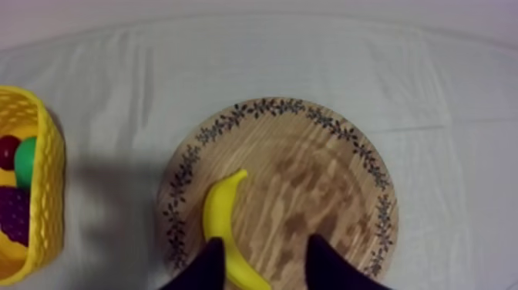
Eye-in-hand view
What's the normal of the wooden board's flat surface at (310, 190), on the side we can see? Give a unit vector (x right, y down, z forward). x=-0.01, y=-0.23, z=-0.97
